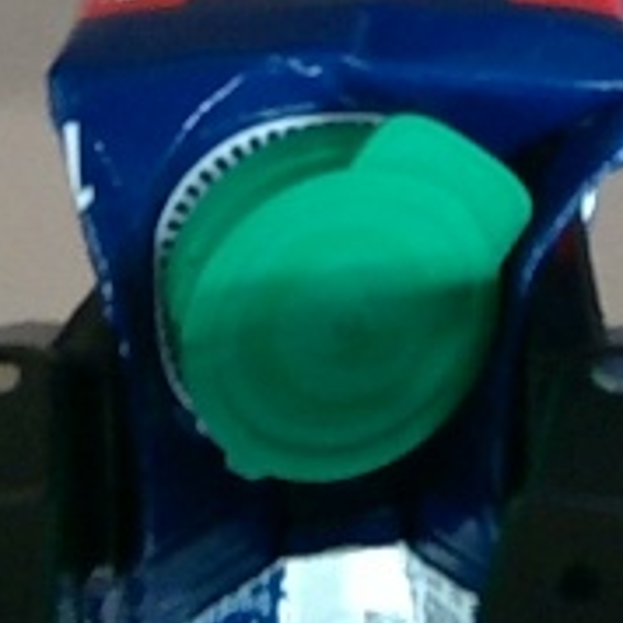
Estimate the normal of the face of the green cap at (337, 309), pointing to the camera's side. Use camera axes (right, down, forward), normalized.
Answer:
(0.09, 0.41, -0.91)
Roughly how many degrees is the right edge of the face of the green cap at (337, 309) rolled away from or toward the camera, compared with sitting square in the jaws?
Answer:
away by 11°
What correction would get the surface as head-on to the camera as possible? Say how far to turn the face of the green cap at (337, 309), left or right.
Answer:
turn it left by 7°
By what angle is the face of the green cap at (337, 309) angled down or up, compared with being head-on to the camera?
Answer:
down by 24°
